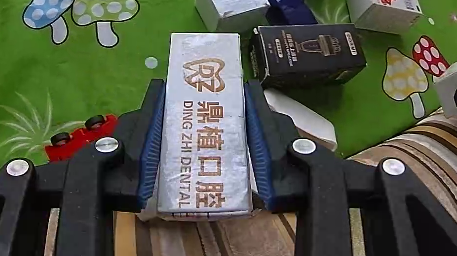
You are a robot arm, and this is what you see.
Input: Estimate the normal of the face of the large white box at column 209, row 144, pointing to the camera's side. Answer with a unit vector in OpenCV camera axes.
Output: x=0.06, y=-0.34, z=-0.94
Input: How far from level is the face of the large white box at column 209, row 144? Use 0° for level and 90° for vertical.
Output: 10 degrees
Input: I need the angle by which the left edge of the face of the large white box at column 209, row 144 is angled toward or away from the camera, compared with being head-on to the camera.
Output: 1 degree toward the camera
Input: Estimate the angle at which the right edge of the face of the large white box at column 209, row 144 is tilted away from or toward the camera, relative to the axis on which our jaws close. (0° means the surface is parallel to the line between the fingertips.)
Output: 1 degree toward the camera
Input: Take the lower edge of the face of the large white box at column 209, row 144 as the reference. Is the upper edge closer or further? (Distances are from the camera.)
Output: Further
